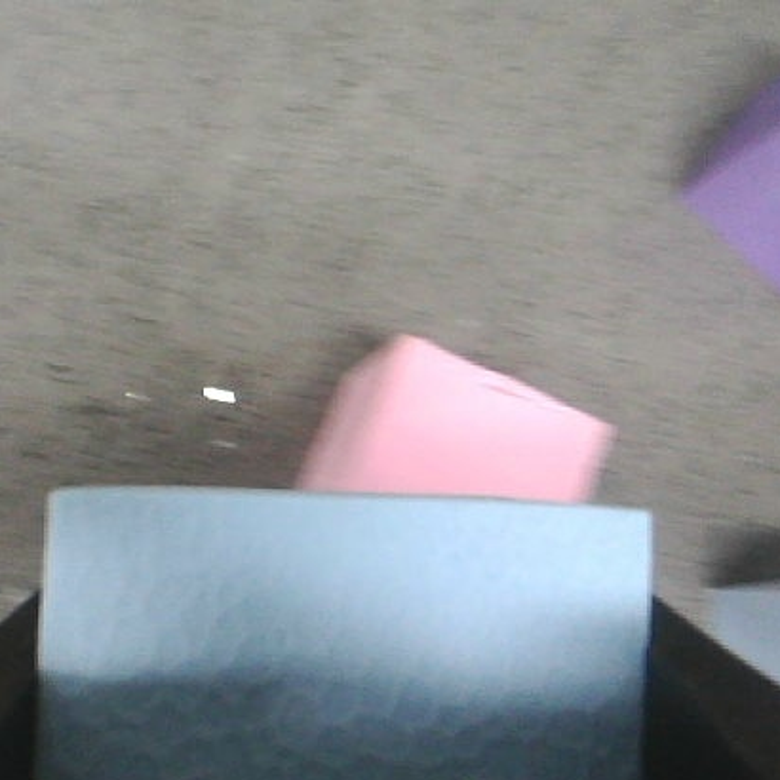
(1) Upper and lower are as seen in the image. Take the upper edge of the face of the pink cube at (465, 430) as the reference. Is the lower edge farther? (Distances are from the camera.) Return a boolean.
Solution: false
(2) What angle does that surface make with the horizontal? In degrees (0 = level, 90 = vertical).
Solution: 0 deg
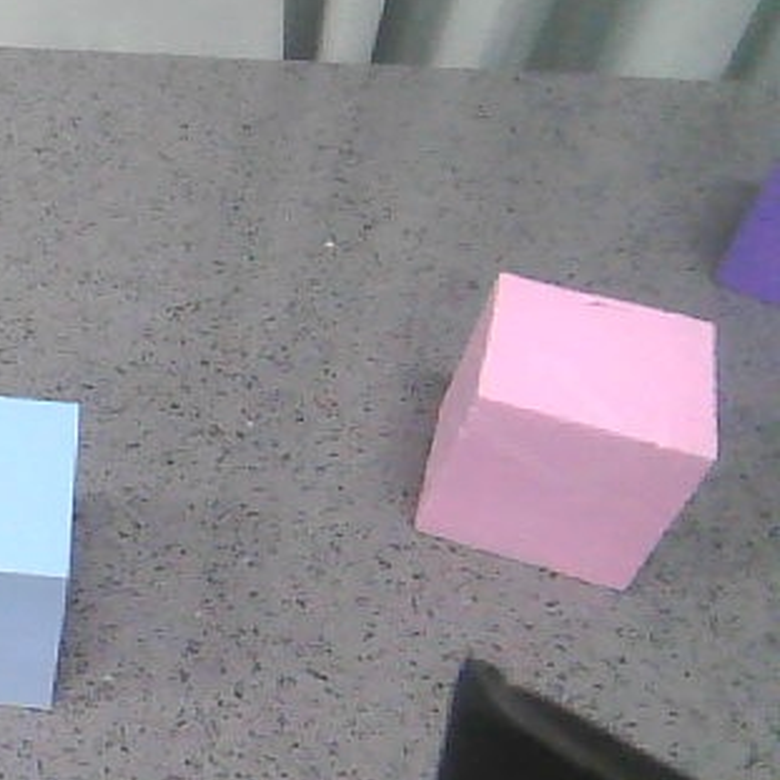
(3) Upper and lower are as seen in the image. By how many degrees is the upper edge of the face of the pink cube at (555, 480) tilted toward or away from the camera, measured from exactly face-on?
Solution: 43 deg toward
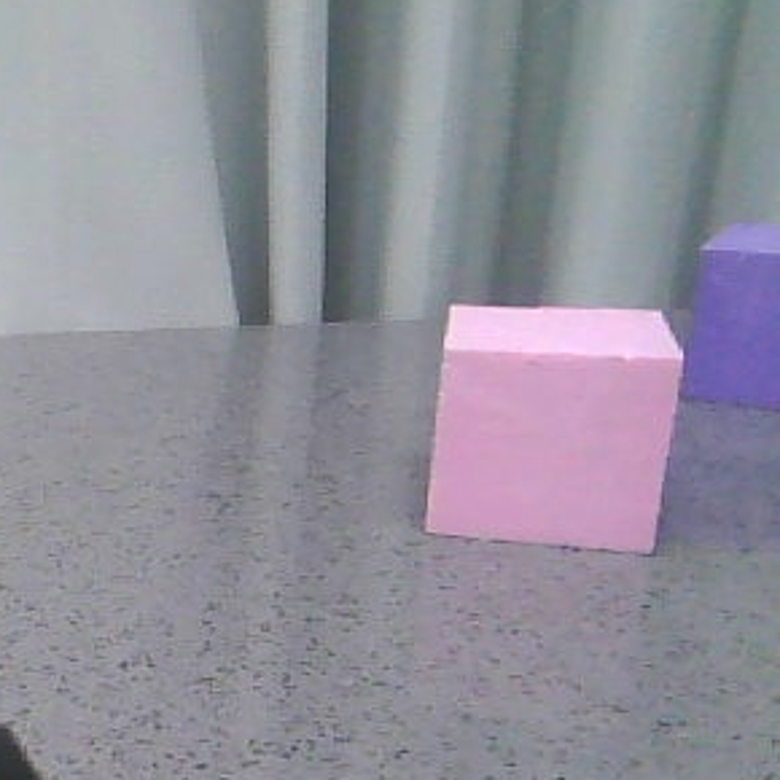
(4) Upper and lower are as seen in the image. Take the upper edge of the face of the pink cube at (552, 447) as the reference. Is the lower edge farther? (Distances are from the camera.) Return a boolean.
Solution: true
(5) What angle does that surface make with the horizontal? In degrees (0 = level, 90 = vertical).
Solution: 90 deg
